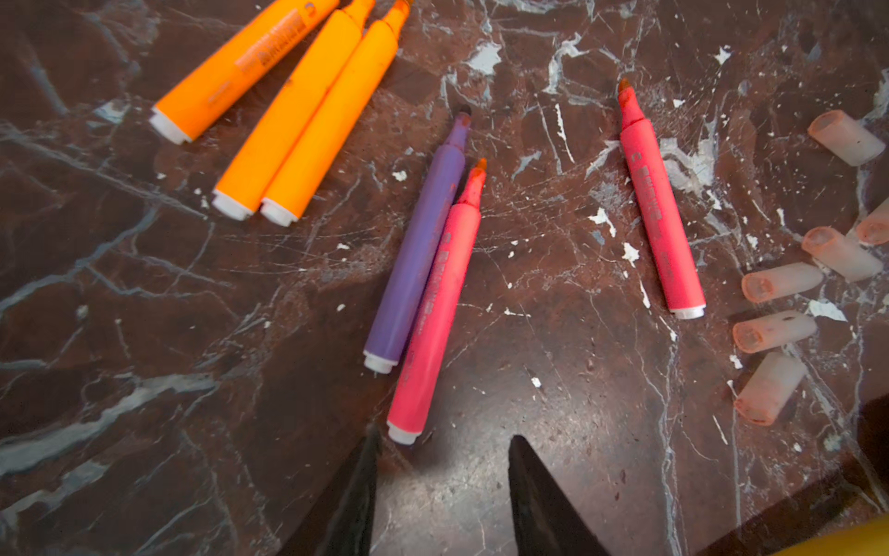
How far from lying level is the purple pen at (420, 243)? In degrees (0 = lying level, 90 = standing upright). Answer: 0°
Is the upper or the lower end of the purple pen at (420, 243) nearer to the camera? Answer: Lower
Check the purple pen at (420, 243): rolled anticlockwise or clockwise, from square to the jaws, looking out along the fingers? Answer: Clockwise
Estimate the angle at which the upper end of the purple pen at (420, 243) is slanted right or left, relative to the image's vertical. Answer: 19° right
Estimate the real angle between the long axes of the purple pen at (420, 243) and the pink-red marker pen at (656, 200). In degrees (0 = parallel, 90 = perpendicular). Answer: 32°
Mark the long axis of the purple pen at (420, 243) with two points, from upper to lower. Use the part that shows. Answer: (467, 107) and (376, 372)
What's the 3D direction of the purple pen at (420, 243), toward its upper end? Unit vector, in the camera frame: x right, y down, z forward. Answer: (0.32, -0.93, 0.17)
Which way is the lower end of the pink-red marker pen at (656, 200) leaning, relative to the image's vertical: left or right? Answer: Right
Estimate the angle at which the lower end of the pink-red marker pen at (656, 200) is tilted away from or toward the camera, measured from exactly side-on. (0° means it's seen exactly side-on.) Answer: 8° toward
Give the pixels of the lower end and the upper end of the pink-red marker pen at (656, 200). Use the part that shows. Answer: (689, 319) and (622, 79)
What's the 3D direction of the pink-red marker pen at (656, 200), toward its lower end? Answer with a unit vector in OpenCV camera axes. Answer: (0.23, 0.97, -0.08)
